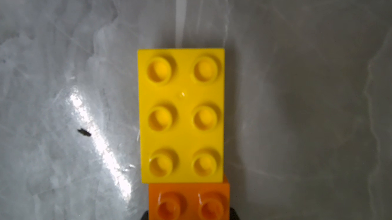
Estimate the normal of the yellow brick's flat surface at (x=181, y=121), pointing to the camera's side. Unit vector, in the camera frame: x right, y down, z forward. x=0.08, y=0.10, z=-0.99
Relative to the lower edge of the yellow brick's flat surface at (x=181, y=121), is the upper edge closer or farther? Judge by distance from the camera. Closer
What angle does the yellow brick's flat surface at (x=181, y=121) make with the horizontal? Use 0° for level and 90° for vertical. 1°
